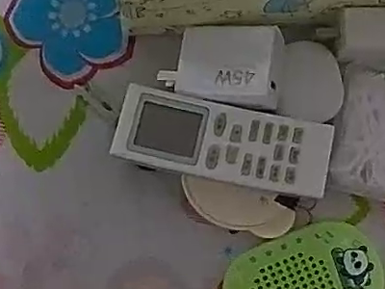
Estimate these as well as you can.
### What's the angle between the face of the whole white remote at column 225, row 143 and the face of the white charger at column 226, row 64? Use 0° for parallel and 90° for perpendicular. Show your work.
Normal (right, down, forward): x=0.04, y=-0.18, z=-0.98
Other normal: x=-0.32, y=-0.19, z=-0.93
Result: 21°.

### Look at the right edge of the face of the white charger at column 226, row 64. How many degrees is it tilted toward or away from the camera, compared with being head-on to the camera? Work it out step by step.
Normal (right, down, forward): x=-0.32, y=-0.19, z=-0.93
Result: Toward the camera by 17°.

